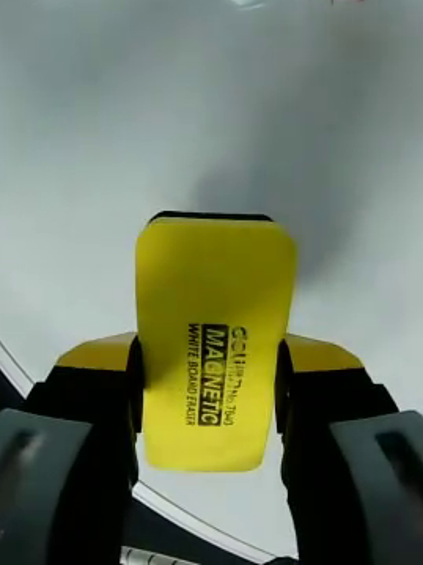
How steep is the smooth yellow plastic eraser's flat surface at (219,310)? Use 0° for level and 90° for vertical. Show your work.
Normal (right, down, forward): (0.04, 0.16, -0.99)
Up: (-0.11, 0.11, -0.99)
Result: 9 deg

